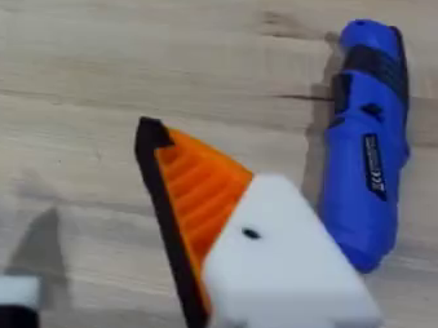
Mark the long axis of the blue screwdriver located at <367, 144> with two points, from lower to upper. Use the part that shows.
<356, 270> and <378, 19>
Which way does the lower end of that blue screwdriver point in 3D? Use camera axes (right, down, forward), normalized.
x=-0.20, y=0.92, z=-0.34
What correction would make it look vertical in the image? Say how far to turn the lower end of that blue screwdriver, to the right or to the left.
turn it to the right by 5°
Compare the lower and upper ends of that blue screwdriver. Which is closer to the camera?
the lower end
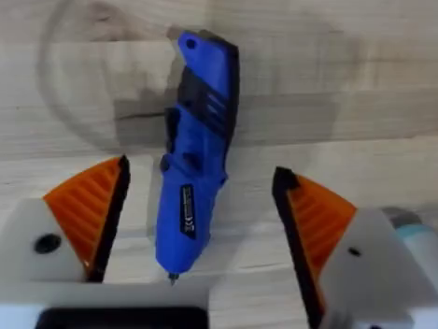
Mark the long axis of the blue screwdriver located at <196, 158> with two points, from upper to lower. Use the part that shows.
<221, 34> and <170, 283>
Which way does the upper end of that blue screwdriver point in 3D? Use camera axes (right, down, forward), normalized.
x=0.21, y=-0.91, z=-0.35
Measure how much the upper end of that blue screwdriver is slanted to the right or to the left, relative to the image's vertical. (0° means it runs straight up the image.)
to the right by 12°
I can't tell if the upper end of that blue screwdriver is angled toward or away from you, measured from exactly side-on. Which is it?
toward me
